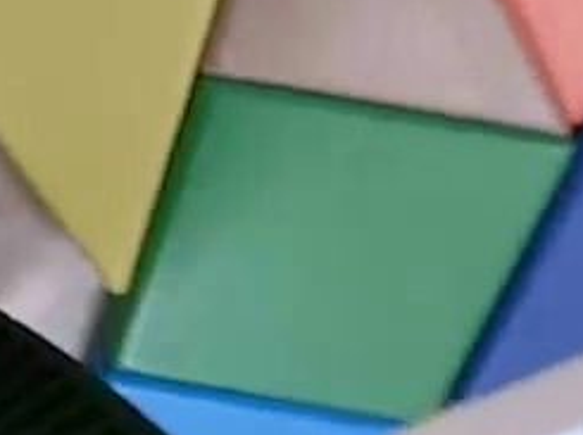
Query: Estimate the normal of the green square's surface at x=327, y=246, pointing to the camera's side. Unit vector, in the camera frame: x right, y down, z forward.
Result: x=0.26, y=0.54, z=-0.80
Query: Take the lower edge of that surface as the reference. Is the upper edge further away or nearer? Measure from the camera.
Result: Nearer
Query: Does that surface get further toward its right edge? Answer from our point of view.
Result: Yes
